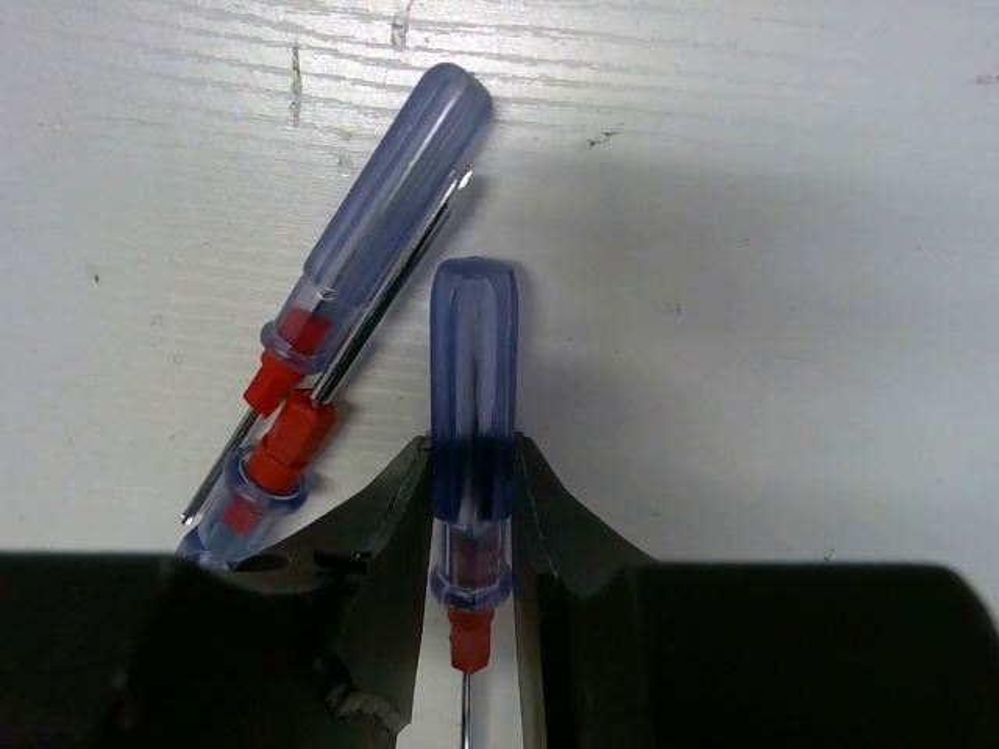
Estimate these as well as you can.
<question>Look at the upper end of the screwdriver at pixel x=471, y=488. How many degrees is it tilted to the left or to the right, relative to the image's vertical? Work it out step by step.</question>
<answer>Ends: upper x=475, y=258; lower x=466, y=748
Result: right by 1°</answer>
